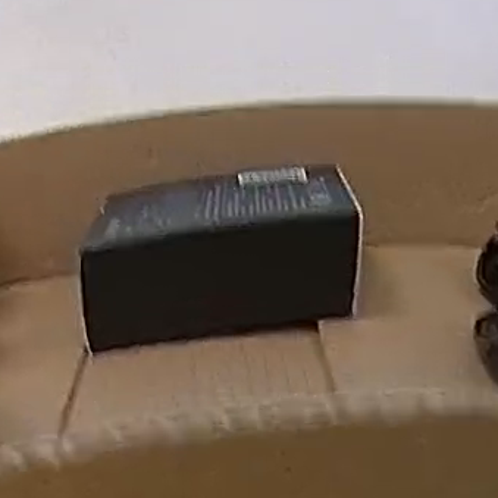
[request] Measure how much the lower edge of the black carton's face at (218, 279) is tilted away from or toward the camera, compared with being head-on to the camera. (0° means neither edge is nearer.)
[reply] Away from the camera by 14 degrees.
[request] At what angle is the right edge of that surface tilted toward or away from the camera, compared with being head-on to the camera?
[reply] Away from the camera by 2 degrees.
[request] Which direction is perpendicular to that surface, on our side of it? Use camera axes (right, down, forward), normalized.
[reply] x=0.06, y=0.22, z=-0.97
